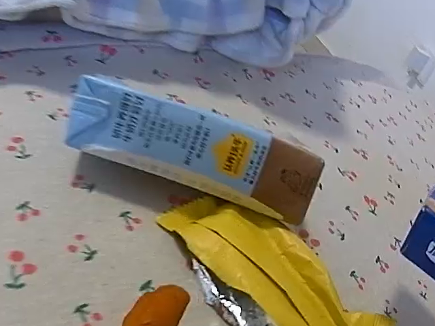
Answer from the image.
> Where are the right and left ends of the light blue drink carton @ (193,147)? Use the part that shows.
(313,196) and (68,109)
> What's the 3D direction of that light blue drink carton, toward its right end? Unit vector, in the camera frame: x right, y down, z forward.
x=0.93, y=0.34, z=0.12
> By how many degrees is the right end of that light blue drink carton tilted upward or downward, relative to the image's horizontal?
20 degrees downward
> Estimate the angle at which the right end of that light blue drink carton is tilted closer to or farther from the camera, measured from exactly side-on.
3 degrees farther from the camera
